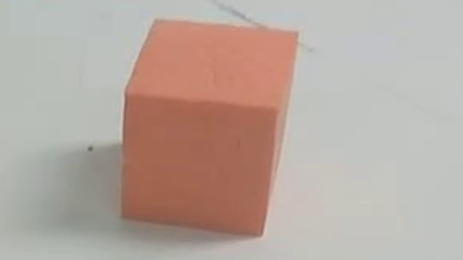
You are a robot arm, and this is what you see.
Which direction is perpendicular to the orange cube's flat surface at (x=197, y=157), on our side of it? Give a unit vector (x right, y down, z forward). [-0.06, 0.56, -0.83]
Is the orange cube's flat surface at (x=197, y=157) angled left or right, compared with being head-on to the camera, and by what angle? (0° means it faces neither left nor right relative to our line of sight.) 5° left
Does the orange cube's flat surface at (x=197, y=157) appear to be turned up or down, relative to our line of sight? Down
